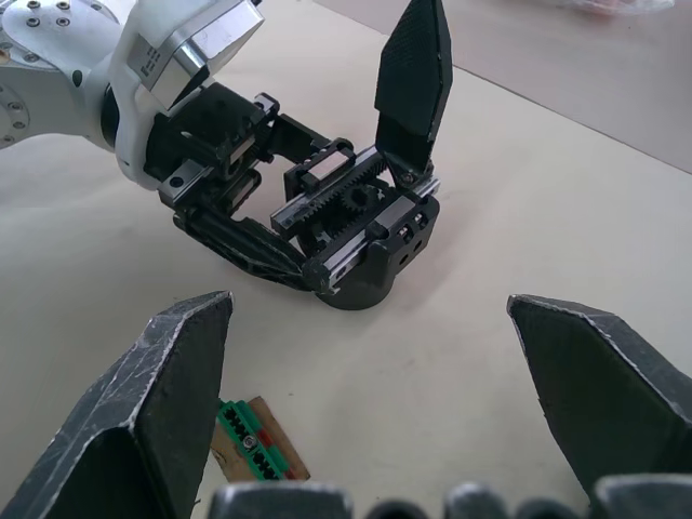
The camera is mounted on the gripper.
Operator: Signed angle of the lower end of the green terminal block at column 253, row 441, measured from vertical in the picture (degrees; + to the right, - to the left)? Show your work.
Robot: Ends: lower column 282, row 486; upper column 225, row 397
Result: 33
